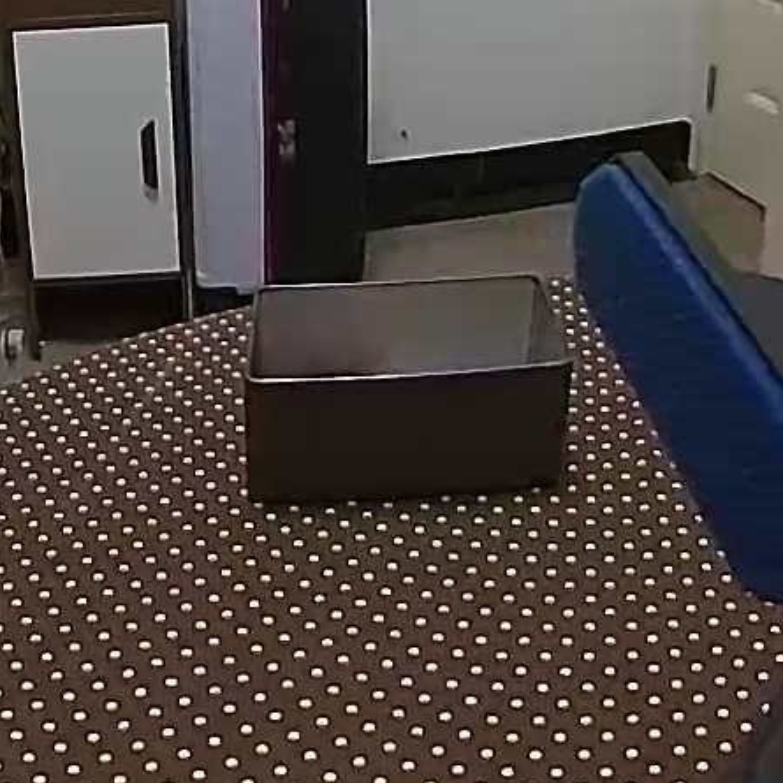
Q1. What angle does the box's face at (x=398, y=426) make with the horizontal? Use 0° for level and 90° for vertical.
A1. 89 deg

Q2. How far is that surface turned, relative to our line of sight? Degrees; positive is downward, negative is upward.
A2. 34

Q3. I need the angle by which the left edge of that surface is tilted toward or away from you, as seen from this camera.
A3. 7 deg toward me

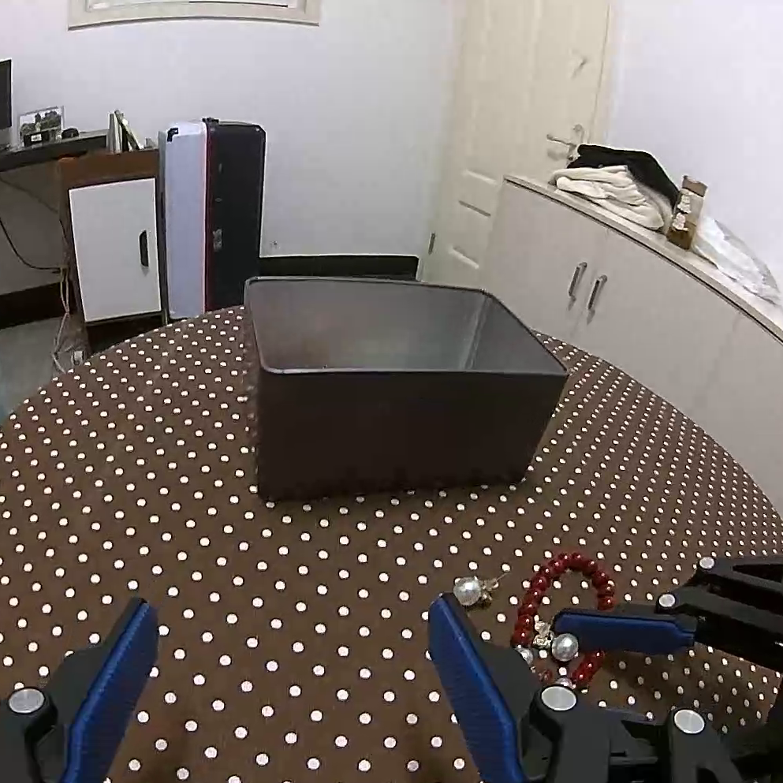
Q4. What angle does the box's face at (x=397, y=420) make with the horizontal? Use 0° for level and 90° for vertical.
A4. 89 deg

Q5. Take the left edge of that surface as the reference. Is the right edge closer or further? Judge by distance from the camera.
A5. further

